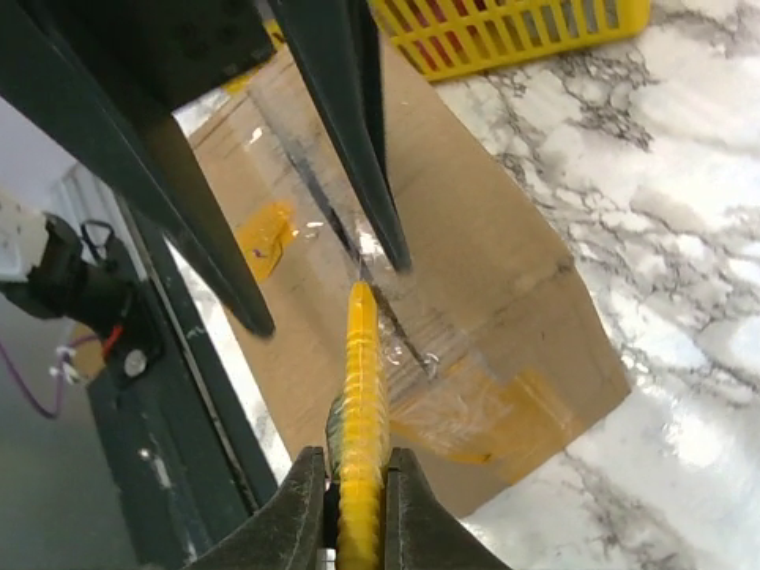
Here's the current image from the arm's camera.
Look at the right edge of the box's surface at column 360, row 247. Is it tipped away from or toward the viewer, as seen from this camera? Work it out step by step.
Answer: Normal (right, down, forward): x=-0.48, y=-0.43, z=-0.77
Result: Toward the viewer
